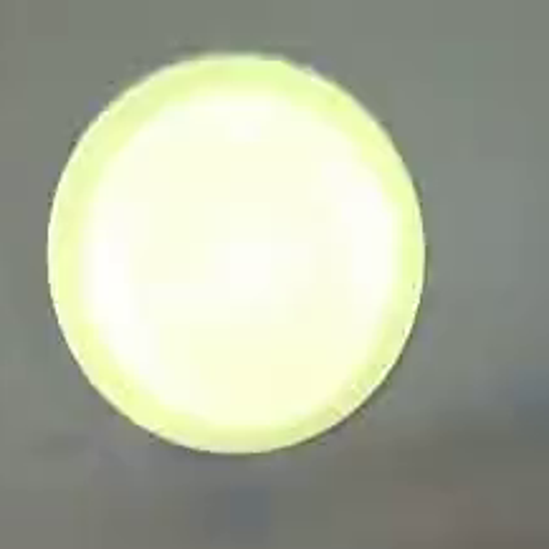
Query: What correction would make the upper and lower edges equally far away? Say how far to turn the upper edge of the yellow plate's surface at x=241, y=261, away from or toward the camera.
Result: turn it 6 deg toward the camera
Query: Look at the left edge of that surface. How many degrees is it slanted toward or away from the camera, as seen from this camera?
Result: 4 deg away
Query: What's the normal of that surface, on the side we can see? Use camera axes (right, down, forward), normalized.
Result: (-0.04, -0.10, -0.99)
